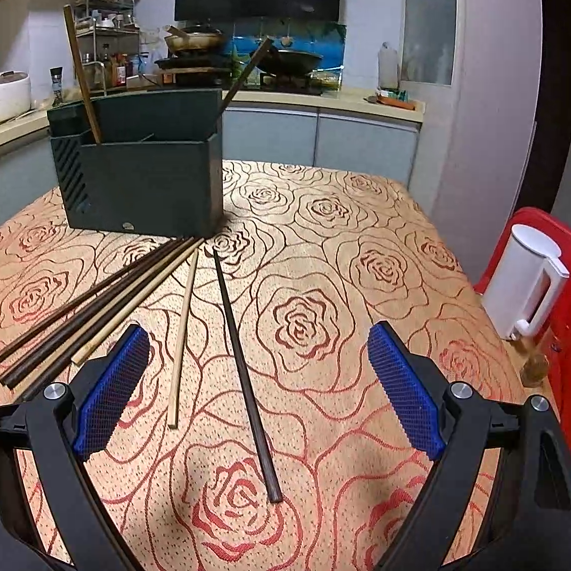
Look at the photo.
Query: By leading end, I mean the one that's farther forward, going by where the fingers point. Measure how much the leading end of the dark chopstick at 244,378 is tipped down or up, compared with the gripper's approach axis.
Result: 16° up
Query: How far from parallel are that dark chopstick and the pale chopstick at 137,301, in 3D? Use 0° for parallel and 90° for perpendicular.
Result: 35°
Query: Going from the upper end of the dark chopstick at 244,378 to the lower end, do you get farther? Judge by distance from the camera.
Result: No
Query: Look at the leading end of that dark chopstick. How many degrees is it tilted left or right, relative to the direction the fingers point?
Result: 13° left
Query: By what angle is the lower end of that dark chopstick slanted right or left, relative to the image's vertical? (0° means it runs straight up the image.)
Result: 14° right
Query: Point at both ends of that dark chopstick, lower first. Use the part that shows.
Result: 278,502 and 215,249
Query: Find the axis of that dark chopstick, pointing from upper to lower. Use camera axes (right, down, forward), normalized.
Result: x=0.29, y=0.61, z=-0.74
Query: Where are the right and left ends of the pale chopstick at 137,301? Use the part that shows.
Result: 202,240 and 75,363
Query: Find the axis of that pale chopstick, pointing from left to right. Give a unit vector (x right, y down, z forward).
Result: x=0.31, y=-0.58, z=0.75
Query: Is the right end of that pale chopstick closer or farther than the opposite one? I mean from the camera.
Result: Farther
